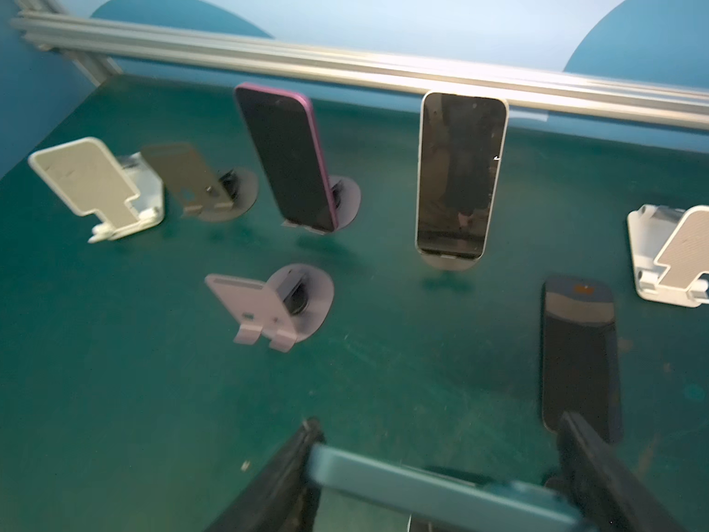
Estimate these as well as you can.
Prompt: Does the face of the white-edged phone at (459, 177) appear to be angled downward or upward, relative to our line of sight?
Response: Down.

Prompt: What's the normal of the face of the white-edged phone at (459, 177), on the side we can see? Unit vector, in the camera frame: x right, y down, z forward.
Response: [-0.34, 0.56, -0.76]

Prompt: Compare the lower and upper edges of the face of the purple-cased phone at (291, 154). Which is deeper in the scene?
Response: Lower.

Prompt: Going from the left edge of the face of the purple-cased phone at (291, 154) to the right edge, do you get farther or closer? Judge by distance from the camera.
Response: Closer.

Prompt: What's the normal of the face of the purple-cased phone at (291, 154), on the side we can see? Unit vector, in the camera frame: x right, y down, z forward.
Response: [-0.40, 0.73, -0.55]

